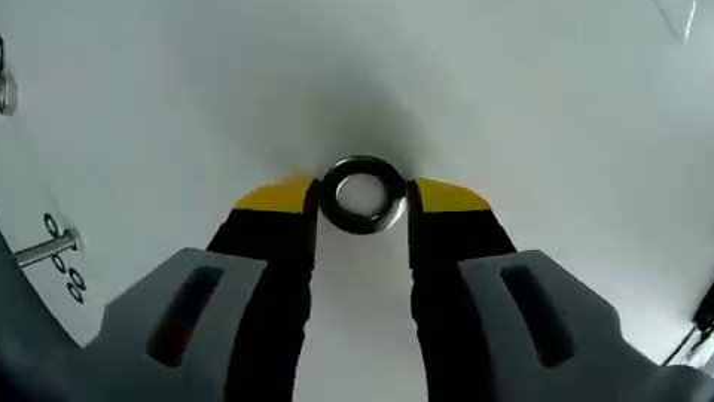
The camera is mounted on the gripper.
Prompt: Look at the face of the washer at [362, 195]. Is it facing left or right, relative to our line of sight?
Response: Right.

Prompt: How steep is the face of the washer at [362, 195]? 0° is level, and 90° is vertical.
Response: 15 degrees.

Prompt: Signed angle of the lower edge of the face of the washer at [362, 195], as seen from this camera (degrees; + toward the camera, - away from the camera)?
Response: -8

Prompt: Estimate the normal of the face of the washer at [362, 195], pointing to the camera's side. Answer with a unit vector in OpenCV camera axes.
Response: [0.19, 0.15, -0.97]

